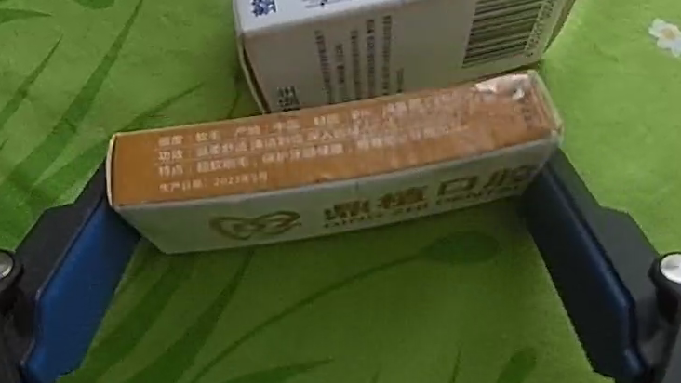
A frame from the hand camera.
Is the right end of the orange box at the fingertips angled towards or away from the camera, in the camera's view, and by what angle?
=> 1 degree away
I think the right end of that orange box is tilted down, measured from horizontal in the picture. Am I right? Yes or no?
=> no
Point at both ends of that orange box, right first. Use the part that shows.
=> (560, 124) and (110, 202)
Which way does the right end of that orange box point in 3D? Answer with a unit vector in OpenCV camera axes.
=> x=0.98, y=-0.17, z=0.02
